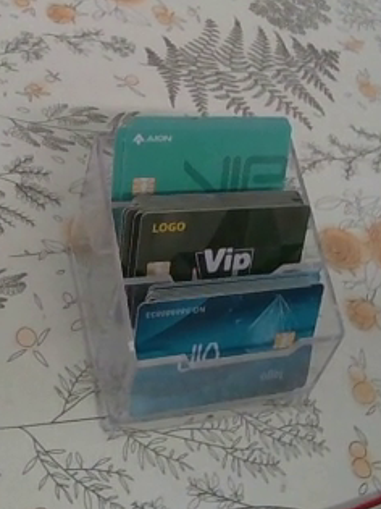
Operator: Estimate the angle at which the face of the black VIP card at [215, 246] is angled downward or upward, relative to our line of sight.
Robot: Downward by 26 deg
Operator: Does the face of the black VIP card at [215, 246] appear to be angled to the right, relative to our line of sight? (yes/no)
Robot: Yes
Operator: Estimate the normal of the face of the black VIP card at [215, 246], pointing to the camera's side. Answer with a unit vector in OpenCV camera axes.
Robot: x=0.45, y=0.39, z=-0.80
